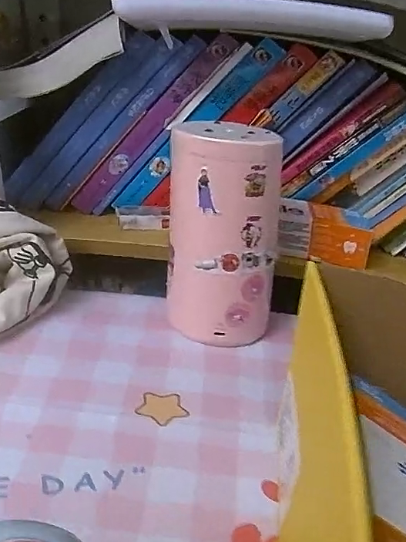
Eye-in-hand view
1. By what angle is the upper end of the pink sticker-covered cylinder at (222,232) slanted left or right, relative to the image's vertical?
right by 4°
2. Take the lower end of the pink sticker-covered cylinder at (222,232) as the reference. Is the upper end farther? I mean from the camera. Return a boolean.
false
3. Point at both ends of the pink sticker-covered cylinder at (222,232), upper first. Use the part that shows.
(227,120) and (211,345)
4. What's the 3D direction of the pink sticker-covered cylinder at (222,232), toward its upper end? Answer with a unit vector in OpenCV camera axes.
(0.09, -0.92, -0.37)
